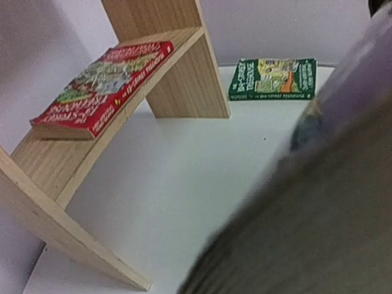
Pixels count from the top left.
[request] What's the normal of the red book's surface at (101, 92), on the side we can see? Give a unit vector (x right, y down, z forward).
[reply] (-0.26, -0.71, -0.65)
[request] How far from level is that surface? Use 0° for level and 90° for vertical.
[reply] 3°
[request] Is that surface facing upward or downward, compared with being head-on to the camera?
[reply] upward
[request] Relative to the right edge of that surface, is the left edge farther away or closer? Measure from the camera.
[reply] farther away
